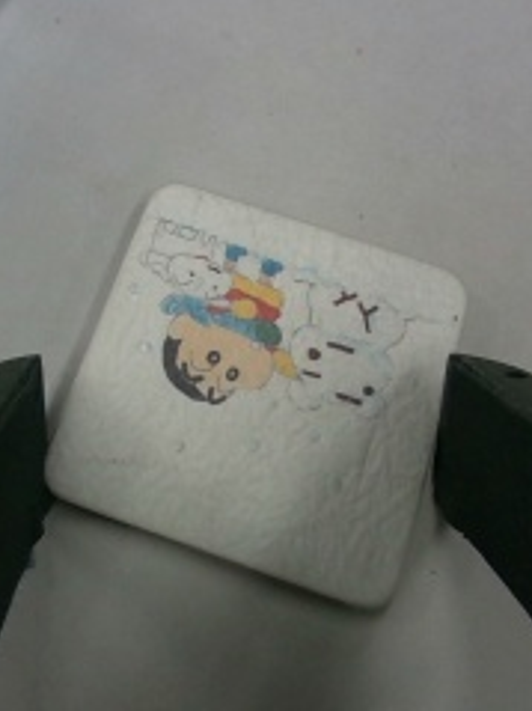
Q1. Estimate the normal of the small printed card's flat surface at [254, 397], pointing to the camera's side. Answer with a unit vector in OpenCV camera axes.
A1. x=0.11, y=-0.27, z=-0.95

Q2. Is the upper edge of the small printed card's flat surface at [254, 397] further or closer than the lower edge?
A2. further

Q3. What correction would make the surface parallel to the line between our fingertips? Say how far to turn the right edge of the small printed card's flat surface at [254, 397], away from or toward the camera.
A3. 0°

